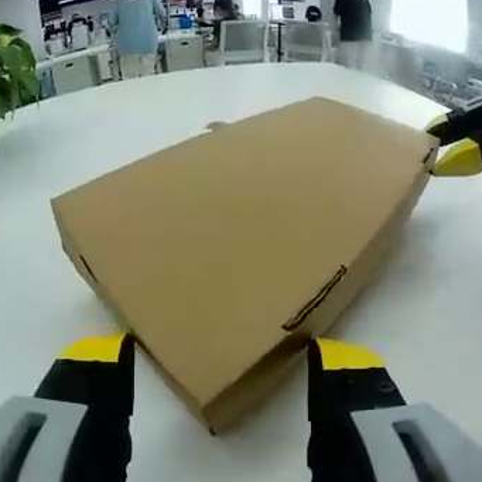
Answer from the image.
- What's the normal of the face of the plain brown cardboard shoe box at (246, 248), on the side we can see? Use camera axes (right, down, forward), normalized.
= x=0.01, y=-0.71, z=-0.70
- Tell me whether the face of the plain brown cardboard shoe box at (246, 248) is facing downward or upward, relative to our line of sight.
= Up
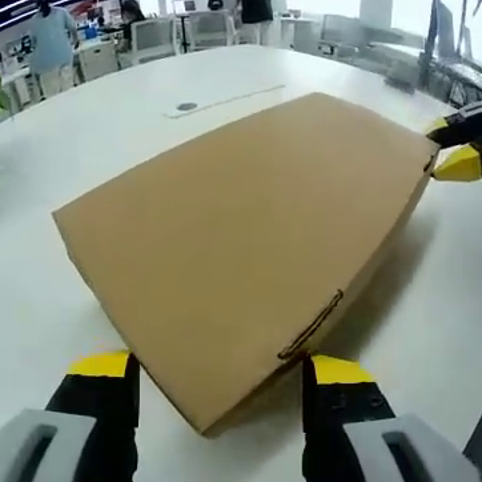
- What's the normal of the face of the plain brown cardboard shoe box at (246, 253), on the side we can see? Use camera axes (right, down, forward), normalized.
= x=0.02, y=-0.64, z=-0.77
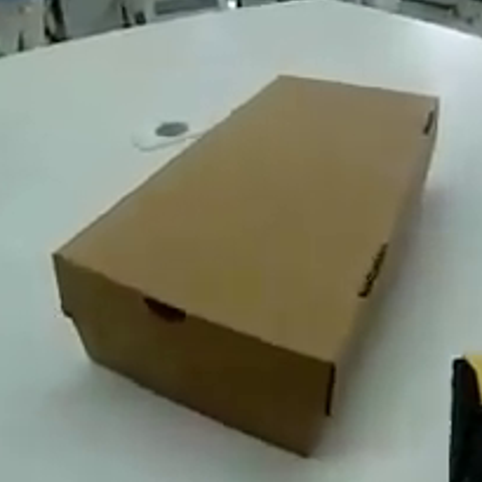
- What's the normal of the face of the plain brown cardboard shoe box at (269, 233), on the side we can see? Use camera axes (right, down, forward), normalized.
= x=-0.05, y=-0.78, z=-0.62
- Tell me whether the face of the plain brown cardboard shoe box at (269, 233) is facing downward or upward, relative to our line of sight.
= Up
